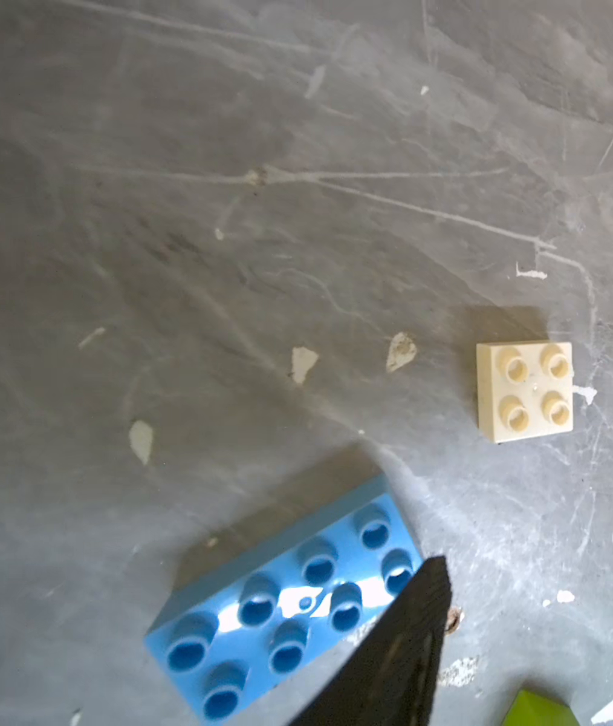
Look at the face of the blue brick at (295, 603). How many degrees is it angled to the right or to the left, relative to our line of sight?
2° to the left

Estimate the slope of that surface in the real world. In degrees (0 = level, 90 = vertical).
1°

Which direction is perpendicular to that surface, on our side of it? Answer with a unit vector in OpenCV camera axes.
[-0.08, 0.07, -0.99]

